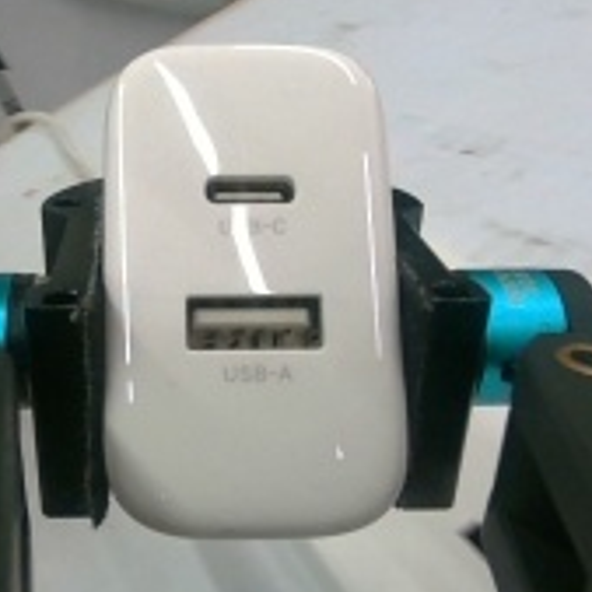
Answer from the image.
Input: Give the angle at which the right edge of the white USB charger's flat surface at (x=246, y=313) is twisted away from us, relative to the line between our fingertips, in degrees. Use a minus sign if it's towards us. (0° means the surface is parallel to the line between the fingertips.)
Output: -4
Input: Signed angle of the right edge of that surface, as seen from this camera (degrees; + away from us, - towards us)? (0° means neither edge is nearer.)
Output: 3
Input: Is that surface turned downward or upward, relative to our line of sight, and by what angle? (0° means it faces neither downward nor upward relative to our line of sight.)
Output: 10° up
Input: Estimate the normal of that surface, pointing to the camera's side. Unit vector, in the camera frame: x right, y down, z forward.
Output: [0.11, -0.20, -0.97]
